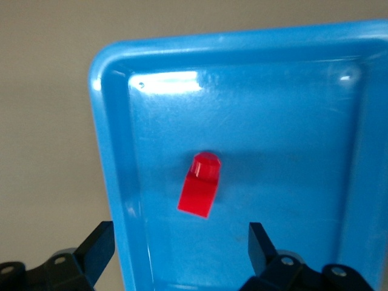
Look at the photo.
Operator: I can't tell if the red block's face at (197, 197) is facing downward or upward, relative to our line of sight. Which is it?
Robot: Down
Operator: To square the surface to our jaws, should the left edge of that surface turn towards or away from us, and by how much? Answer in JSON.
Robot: {"turn": "towards", "degrees": 9}
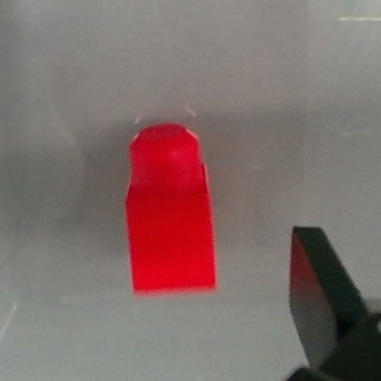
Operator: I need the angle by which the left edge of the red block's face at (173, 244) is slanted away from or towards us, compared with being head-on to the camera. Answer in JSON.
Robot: {"direction": "away", "degrees": 1}
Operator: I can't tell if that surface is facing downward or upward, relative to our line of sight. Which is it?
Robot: Down
